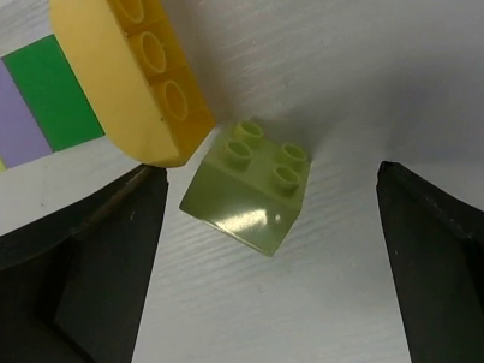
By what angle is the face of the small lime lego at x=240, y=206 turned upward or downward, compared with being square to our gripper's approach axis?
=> 33 degrees up
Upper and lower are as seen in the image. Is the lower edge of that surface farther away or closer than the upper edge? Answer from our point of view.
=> Farther away
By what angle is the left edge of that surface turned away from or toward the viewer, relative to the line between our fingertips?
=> 8 degrees away
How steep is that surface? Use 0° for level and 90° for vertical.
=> 4 degrees
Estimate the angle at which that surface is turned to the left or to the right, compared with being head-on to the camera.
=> 13 degrees left
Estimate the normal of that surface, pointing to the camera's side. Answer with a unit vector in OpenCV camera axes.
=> x=-0.20, y=0.42, z=-0.89
